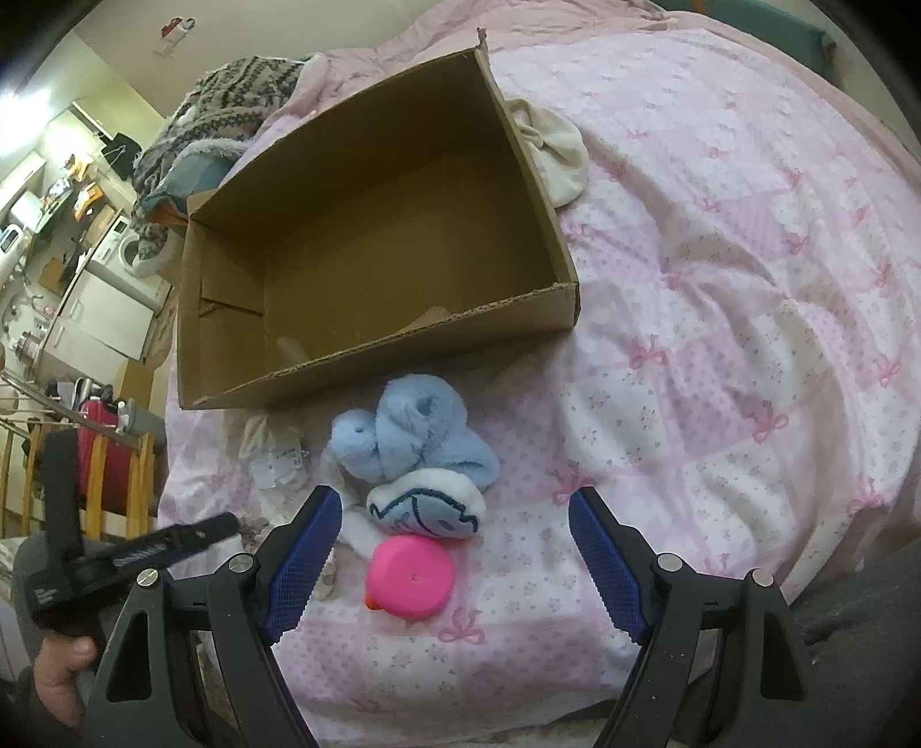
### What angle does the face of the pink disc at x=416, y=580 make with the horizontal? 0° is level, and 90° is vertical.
46 deg

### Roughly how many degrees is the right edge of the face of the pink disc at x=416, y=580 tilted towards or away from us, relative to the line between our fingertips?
25 deg away from us

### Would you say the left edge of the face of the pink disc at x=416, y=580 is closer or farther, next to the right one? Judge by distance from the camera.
closer

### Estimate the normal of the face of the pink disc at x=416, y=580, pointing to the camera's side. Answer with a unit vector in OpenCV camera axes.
[0.44, -0.47, -0.77]

